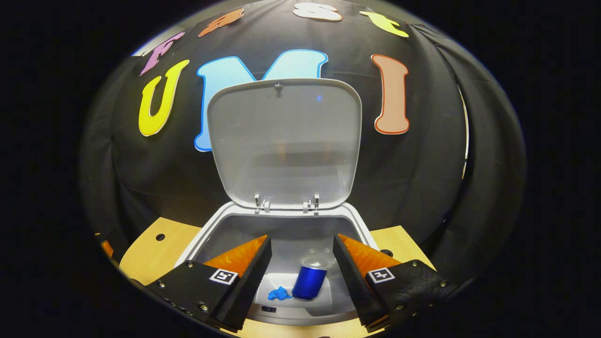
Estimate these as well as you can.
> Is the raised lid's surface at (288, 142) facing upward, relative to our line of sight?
Nope
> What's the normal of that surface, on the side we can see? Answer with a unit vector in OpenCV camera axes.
[-0.03, 0.42, -0.91]
